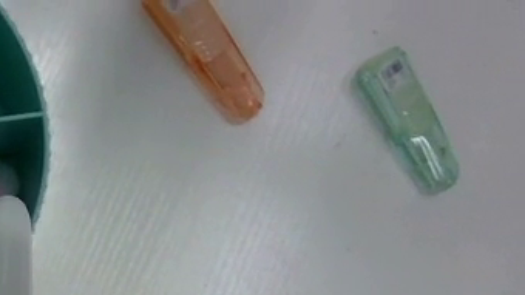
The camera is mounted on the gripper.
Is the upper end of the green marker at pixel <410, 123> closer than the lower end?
Yes

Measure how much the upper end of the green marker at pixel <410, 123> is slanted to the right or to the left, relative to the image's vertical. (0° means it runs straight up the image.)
28° to the left

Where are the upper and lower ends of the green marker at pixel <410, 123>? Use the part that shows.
<374, 57> and <446, 189>

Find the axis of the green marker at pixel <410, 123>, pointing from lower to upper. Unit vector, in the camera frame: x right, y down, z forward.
[-0.54, -0.82, -0.20]

